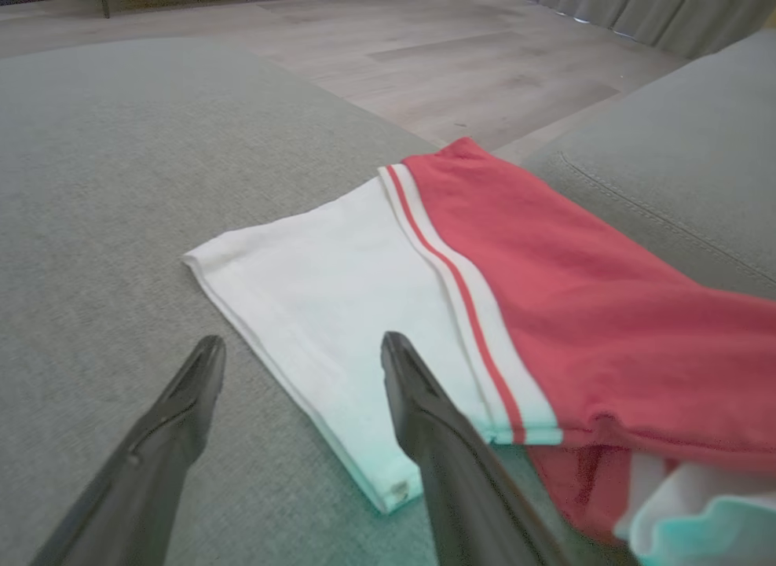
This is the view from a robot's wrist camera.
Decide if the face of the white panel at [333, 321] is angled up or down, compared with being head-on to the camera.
up

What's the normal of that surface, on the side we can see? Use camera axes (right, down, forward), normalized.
(0.19, -0.70, -0.69)

